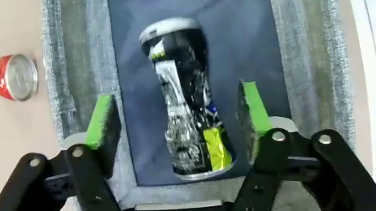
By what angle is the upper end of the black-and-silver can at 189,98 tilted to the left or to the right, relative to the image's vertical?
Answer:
Left by 11 degrees.
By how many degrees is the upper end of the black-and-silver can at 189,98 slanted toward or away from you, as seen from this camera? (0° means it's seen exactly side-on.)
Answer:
Toward by 4 degrees.
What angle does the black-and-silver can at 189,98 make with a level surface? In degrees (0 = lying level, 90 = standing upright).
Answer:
0 degrees.
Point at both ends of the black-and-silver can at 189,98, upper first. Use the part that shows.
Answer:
172,17 and 205,178
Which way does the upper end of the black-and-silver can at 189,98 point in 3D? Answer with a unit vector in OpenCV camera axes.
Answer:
x=-0.20, y=-0.98, z=-0.09
